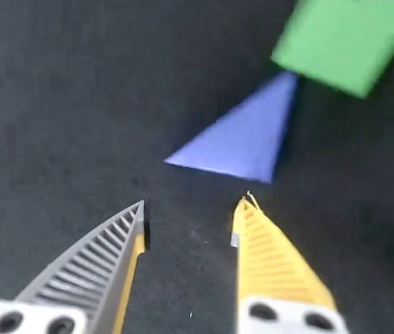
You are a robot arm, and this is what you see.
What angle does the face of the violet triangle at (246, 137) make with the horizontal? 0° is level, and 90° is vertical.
1 deg
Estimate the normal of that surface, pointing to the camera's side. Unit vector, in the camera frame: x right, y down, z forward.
x=-0.25, y=0.20, z=-0.95
